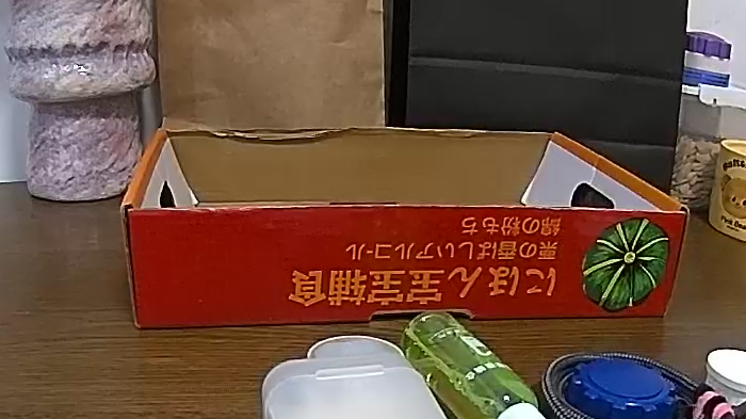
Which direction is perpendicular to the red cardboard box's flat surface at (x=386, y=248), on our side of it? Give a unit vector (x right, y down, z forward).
x=0.16, y=0.33, z=-0.93
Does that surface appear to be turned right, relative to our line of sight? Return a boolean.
True
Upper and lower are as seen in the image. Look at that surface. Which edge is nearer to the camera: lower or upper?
Upper.
